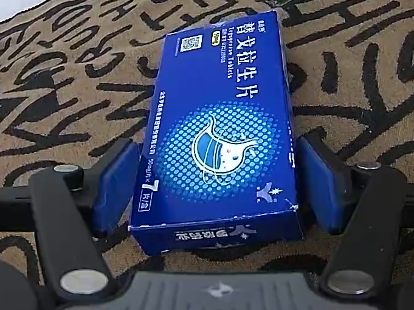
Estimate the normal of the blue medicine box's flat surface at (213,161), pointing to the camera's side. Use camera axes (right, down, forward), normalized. [-0.29, -0.60, -0.74]
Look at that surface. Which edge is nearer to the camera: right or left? Right
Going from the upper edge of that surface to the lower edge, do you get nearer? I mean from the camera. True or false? True
